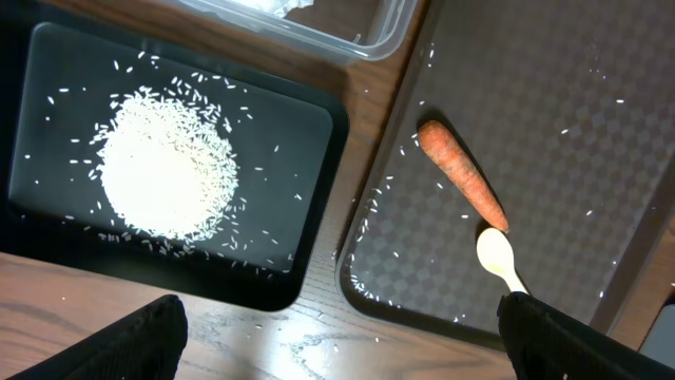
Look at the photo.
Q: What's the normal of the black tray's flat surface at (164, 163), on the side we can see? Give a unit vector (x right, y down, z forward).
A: [0.08, 0.18, -0.98]
